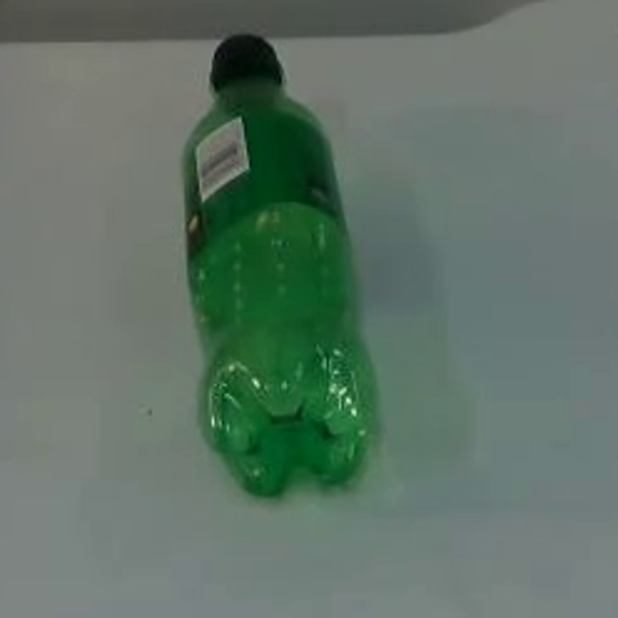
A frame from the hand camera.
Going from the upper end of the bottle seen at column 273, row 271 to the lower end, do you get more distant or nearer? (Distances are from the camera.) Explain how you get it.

Ends: lower column 298, row 492; upper column 246, row 35
Axis, upper to lower (right, down, forward): [0.09, 0.73, -0.68]
Result: Nearer

